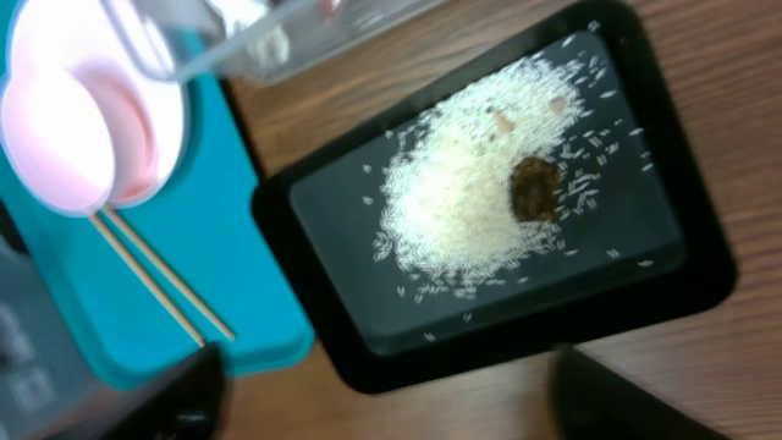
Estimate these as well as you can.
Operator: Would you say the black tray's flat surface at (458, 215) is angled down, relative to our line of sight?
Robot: Yes.
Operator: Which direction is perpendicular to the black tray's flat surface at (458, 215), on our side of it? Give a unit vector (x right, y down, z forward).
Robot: x=-0.28, y=0.28, z=-0.92
